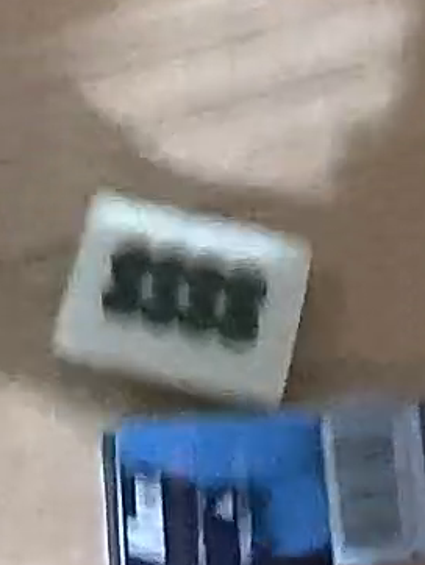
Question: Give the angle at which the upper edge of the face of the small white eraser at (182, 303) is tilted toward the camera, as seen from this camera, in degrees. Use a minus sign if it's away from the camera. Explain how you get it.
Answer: Normal (right, down, forward): (0.06, -0.21, -0.98)
Result: -11

